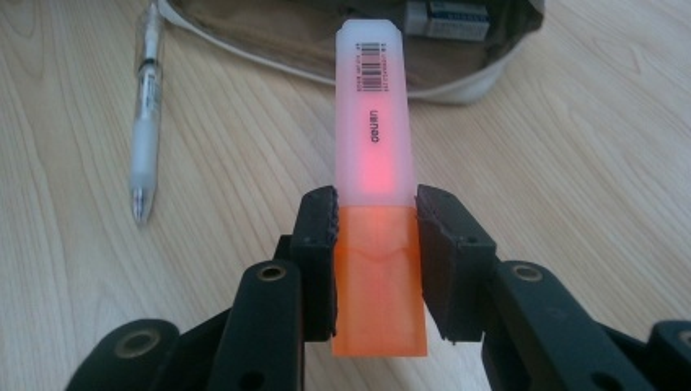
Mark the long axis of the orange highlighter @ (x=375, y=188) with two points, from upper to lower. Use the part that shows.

(x=364, y=19) and (x=385, y=356)

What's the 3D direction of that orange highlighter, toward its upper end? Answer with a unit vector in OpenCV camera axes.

[-0.02, -0.90, 0.43]

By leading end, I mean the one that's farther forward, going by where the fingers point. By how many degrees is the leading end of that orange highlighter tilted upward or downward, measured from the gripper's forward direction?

Upward by 47°.

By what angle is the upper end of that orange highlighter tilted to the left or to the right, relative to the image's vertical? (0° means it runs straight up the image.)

To the left by 4°.

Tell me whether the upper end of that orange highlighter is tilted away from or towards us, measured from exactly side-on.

Away from us.

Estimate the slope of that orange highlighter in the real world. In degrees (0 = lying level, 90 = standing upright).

1°.

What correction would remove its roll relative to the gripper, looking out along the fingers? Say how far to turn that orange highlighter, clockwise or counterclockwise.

Turn it clockwise by 2°.

